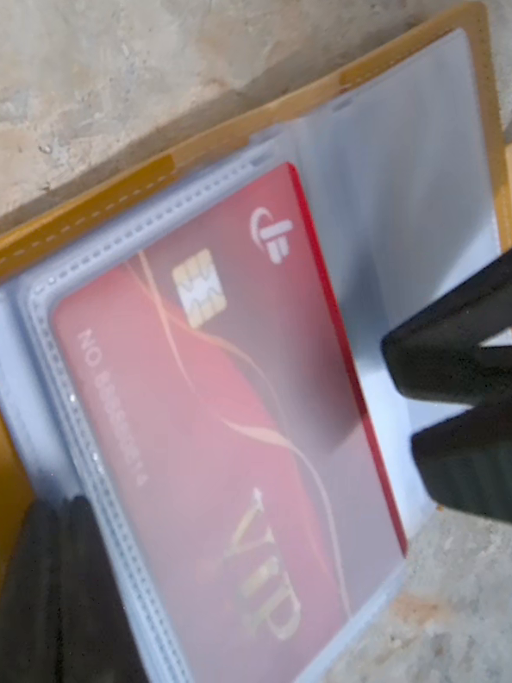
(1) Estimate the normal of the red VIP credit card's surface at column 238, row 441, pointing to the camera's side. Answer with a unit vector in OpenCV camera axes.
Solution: (0.69, 0.18, -0.70)
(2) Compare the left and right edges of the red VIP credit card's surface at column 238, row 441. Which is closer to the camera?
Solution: The left edge
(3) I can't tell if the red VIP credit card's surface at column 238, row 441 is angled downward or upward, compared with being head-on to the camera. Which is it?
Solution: Downward
